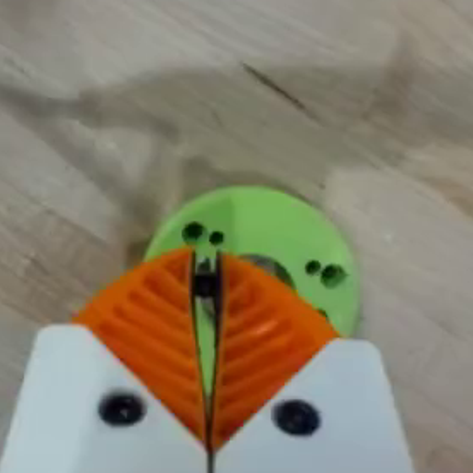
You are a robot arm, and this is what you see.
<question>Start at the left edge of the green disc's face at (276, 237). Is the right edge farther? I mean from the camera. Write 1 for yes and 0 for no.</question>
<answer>1</answer>
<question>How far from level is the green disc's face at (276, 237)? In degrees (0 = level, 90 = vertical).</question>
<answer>3 degrees.</answer>
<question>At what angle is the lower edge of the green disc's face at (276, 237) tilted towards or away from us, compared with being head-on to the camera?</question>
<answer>Away by 5 degrees.</answer>
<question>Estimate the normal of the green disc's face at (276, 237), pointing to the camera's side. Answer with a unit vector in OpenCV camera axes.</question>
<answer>x=0.13, y=0.09, z=-0.99</answer>
